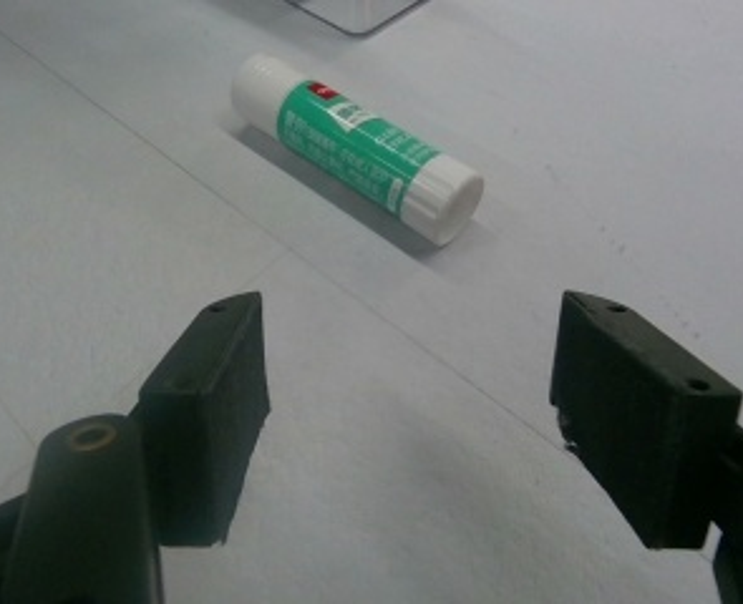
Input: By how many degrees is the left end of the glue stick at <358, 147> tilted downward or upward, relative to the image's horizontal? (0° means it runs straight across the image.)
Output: up by 30 degrees
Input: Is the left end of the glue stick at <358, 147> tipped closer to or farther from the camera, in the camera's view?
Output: farther
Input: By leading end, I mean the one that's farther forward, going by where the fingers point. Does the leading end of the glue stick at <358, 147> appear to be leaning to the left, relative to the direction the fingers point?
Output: yes
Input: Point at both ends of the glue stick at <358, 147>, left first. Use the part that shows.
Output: <235, 76> and <472, 213>
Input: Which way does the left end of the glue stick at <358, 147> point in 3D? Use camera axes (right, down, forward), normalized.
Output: (-0.76, -0.54, 0.36)
